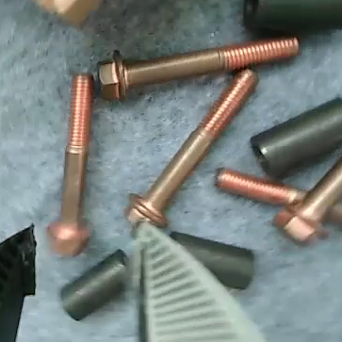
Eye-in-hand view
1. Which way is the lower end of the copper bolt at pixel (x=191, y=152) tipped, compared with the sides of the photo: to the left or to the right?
left
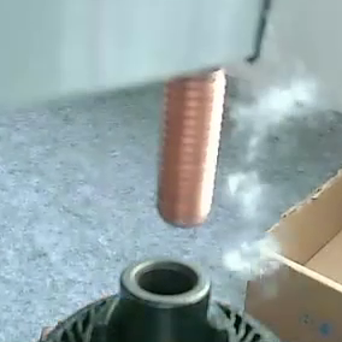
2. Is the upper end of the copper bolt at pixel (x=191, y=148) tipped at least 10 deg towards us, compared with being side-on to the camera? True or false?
true
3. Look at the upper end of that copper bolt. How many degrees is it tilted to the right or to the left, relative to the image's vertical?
right by 5 deg
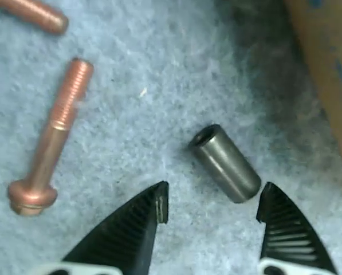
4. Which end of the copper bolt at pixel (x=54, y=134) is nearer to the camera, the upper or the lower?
upper
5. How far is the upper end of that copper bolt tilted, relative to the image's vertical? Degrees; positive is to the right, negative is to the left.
21
